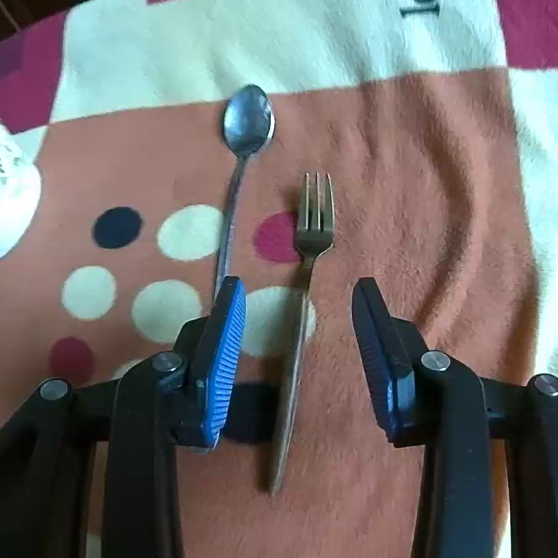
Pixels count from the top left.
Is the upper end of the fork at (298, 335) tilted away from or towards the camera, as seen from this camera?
Away
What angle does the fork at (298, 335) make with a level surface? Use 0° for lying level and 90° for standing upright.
1 degree
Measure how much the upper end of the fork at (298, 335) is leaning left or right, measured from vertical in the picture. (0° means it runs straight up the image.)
9 degrees right
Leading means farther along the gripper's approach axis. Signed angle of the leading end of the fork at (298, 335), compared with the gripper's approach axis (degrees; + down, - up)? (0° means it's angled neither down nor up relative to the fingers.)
-45
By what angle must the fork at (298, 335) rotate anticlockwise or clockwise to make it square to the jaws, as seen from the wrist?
Turn it 12 degrees anticlockwise
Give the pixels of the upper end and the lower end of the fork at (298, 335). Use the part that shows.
(322, 172) and (272, 494)
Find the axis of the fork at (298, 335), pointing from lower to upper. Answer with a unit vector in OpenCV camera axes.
x=0.16, y=-0.94, z=0.29
